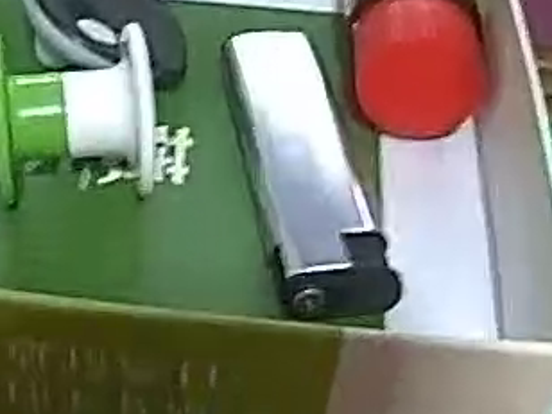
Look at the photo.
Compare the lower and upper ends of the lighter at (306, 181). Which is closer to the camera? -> lower
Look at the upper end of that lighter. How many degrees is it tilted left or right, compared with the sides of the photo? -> left by 17 deg
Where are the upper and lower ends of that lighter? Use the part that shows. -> (257, 28) and (352, 335)
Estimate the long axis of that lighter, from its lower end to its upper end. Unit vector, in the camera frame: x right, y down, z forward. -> [-0.19, -0.69, 0.70]
